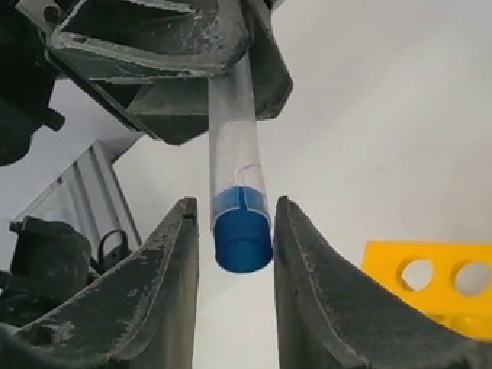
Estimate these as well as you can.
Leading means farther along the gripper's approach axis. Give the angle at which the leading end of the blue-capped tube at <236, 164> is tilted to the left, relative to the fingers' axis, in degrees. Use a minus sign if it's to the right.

4

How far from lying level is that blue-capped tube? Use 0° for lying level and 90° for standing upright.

4°

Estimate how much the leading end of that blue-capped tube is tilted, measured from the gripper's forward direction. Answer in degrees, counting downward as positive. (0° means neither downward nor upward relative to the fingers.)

11

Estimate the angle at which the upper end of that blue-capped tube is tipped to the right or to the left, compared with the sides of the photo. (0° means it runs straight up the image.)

left by 5°

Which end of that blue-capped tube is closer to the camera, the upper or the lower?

lower

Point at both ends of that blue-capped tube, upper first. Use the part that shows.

<227, 58> and <245, 271>

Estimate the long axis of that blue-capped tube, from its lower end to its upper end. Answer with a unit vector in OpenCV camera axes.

x=-0.07, y=-0.69, z=0.72

